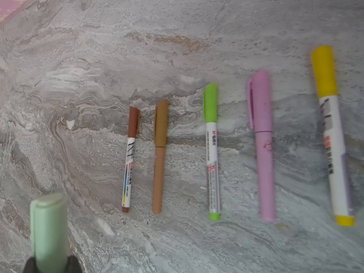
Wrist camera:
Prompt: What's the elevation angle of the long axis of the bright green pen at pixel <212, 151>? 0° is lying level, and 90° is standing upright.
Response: 0 degrees

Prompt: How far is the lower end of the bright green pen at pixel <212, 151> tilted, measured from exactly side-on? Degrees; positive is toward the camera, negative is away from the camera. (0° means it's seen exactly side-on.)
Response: 6

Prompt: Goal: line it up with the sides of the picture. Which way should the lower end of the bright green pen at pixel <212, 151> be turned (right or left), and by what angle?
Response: turn it left by 2 degrees

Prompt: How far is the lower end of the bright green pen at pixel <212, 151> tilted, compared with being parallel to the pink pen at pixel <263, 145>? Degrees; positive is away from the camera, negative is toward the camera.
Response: 0

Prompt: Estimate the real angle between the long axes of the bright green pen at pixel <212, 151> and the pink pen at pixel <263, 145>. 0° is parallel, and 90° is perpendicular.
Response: 1 degree

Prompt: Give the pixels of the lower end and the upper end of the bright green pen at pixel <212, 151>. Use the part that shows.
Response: <214, 220> and <209, 84>

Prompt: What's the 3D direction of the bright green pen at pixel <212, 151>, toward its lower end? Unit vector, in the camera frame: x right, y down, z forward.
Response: [0.03, 0.99, -0.15]

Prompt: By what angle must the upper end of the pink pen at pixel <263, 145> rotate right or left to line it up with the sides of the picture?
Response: turn it right by 5 degrees

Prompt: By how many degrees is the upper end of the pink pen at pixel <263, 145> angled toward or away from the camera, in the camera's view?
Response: away from the camera by 7 degrees

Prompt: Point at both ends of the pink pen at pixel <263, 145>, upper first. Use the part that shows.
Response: <256, 71> and <270, 222>

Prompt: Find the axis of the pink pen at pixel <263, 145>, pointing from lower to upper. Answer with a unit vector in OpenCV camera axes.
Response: [-0.05, -0.99, 0.16]

